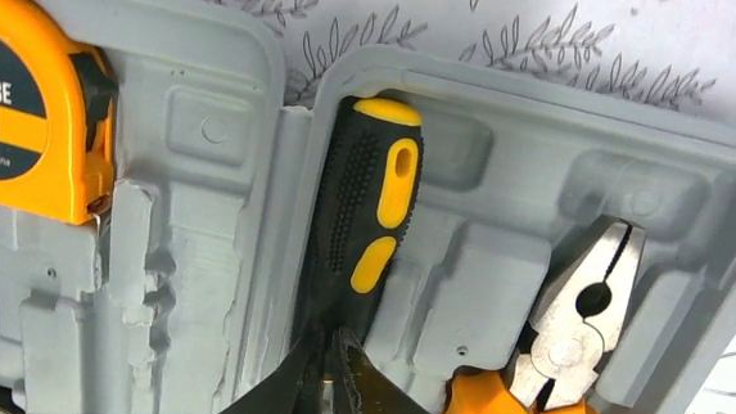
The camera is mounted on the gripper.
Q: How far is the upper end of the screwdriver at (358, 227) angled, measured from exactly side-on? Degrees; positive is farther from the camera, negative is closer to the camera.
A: -21
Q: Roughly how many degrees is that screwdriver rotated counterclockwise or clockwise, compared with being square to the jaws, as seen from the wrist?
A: 14° clockwise
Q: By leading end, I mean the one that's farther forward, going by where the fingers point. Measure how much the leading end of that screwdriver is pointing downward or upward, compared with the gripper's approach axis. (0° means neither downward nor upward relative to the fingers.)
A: 66° upward
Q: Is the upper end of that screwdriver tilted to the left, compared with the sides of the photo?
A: nope
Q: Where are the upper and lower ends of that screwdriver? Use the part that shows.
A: (393, 99) and (324, 350)
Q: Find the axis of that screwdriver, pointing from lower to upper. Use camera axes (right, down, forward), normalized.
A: x=0.25, y=-0.92, z=-0.30
